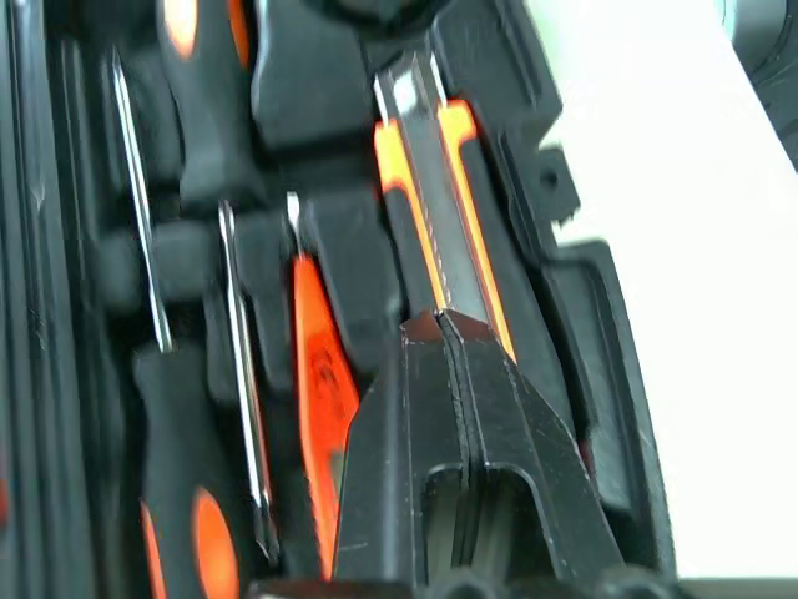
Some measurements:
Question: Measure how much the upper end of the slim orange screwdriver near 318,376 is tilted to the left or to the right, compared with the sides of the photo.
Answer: 4 degrees left

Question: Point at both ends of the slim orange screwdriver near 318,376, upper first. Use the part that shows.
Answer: 305,193 and 333,577

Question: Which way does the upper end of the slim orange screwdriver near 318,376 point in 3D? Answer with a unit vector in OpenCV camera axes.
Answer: [-0.10, -0.97, 0.21]

